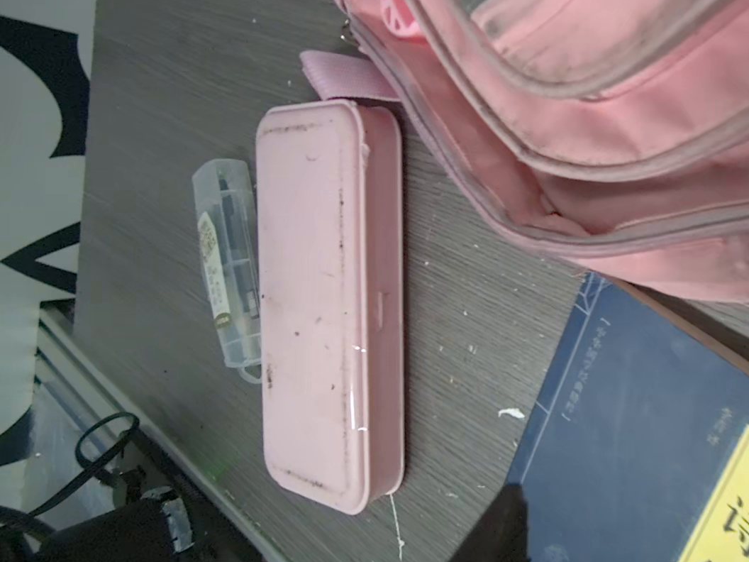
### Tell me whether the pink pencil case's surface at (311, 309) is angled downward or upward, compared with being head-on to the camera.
Downward

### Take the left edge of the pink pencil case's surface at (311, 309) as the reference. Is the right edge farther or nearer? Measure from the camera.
Nearer

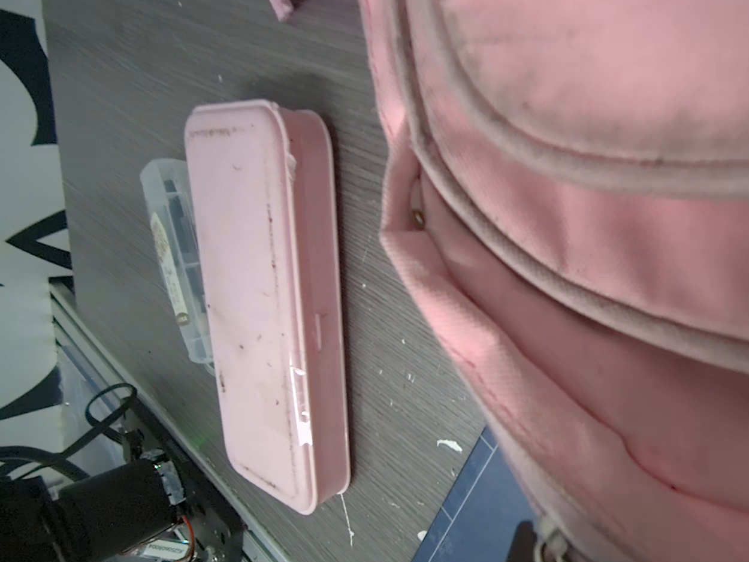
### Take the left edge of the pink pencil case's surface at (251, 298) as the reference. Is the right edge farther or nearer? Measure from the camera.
Nearer

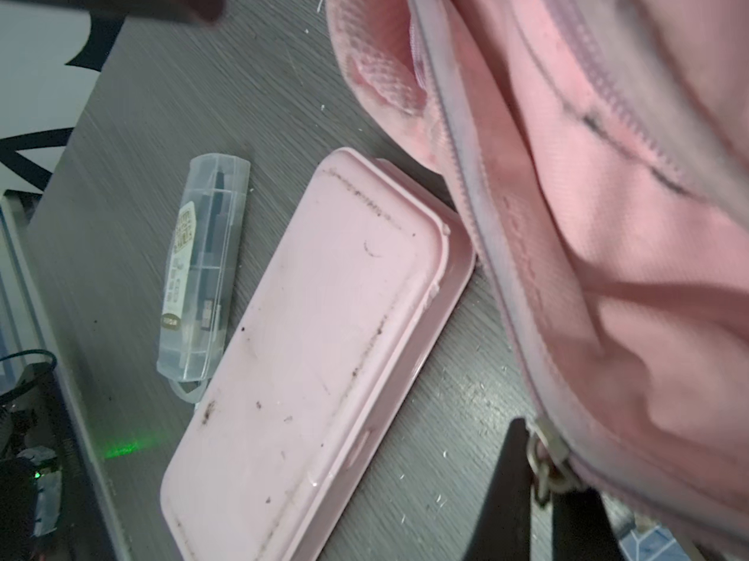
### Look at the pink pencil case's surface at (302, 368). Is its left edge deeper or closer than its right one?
Deeper

